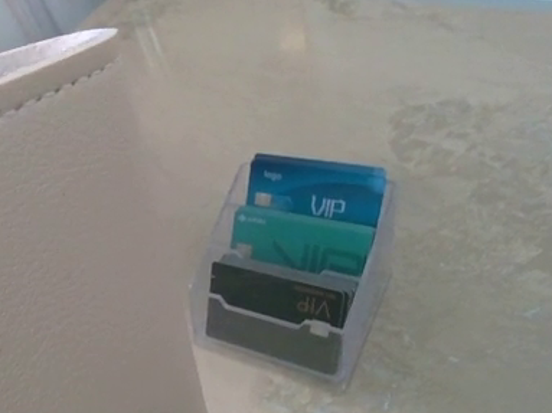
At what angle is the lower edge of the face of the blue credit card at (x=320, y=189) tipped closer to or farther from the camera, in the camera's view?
3° closer
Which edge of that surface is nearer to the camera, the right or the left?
right
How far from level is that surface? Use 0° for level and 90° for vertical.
40°
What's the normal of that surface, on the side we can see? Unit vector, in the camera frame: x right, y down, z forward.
[-0.34, -0.02, -0.94]
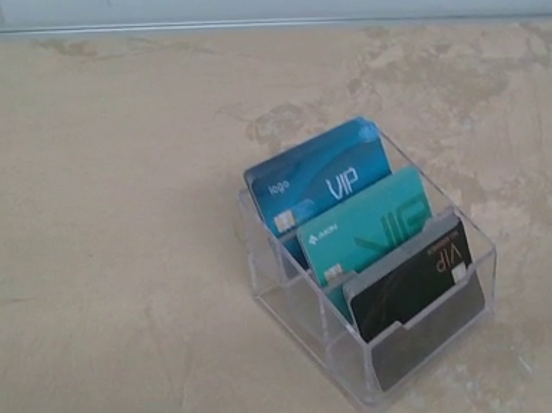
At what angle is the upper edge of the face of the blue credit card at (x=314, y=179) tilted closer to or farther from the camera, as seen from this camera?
6° farther
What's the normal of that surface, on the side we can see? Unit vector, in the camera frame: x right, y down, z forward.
[0.51, -0.05, -0.86]
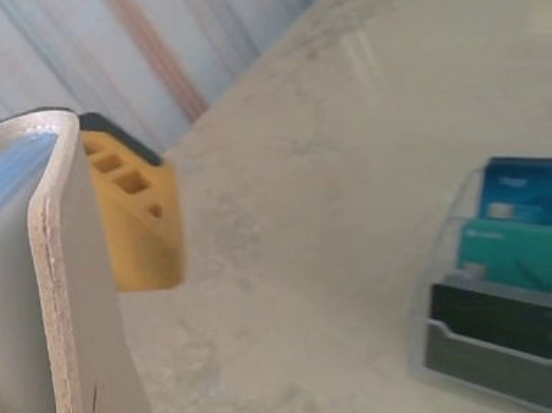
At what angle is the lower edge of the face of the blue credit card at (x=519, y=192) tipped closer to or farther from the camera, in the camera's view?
3° closer
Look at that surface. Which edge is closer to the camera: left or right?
right
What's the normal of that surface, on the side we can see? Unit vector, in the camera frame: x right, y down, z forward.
[-0.63, -0.03, -0.77]
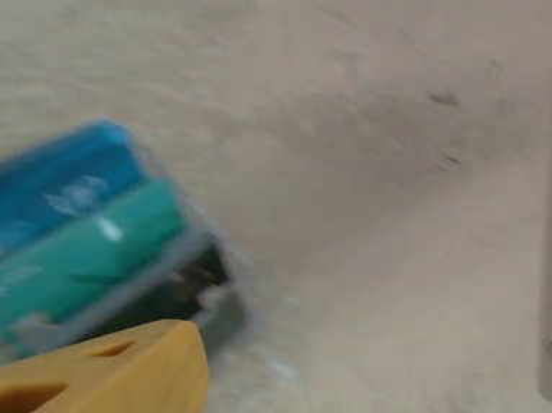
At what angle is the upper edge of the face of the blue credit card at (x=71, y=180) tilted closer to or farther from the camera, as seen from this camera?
4° farther
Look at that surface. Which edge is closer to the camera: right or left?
left
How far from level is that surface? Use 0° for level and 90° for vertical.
39°
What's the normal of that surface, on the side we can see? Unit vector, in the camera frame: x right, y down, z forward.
[0.58, -0.04, -0.81]
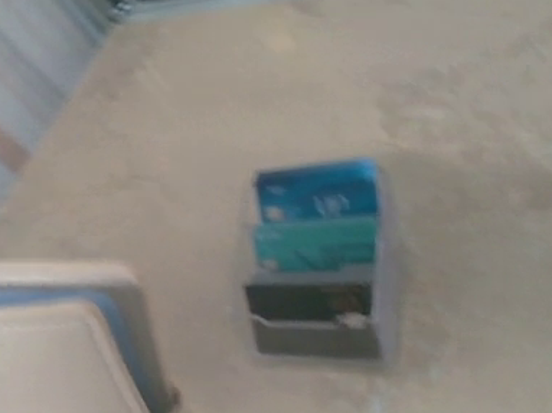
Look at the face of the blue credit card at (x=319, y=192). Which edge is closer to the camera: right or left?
right
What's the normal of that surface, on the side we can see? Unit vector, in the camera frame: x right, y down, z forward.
[-0.42, 0.11, -0.90]
